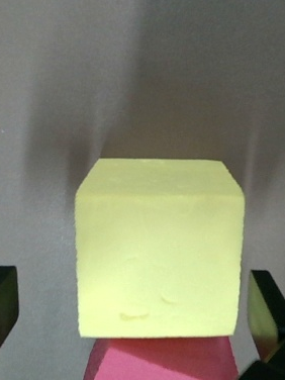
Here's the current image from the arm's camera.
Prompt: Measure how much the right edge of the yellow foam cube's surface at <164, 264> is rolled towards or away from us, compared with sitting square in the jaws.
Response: 0 degrees

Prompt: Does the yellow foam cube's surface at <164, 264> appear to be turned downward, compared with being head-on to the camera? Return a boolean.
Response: true

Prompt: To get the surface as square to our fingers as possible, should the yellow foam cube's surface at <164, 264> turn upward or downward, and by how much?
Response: turn it up by 5 degrees

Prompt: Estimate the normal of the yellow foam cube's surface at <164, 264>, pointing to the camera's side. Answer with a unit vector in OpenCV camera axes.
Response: [-0.04, 0.30, -0.95]

